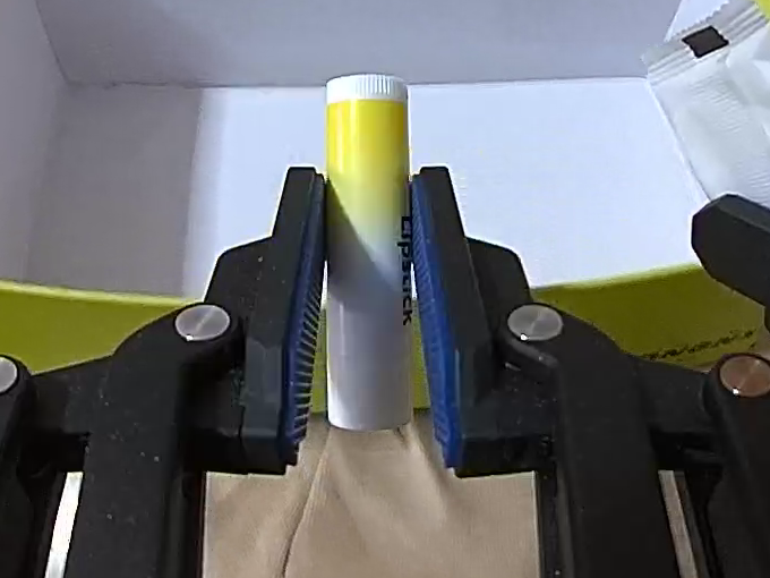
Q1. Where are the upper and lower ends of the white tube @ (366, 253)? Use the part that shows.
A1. (363, 75) and (368, 430)

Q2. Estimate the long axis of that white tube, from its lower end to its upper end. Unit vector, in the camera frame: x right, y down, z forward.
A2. [-0.01, -0.98, -0.22]

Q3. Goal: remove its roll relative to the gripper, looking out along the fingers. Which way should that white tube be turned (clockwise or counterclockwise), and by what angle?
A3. Turn it 1° clockwise

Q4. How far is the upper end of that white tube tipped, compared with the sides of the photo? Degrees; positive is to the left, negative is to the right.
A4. 1

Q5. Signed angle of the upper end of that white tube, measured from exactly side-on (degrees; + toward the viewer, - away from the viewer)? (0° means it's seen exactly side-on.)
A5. 10

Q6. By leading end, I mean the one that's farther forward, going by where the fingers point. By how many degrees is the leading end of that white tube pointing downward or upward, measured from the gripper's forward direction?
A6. 64° upward

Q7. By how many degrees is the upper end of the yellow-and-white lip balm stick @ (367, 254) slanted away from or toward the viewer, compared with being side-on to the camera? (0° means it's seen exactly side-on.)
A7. 10° toward the viewer

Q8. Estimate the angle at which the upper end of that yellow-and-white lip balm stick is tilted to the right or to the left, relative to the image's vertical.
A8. 1° to the left

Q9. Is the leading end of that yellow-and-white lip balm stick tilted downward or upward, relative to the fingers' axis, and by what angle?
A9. 64° upward

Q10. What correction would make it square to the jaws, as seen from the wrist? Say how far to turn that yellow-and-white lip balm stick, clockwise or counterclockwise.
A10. Turn it 1° clockwise

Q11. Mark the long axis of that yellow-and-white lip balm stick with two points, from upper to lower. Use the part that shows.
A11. (365, 74) and (369, 432)

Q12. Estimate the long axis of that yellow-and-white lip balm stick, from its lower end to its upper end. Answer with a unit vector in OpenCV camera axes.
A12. [-0.01, -0.98, -0.22]

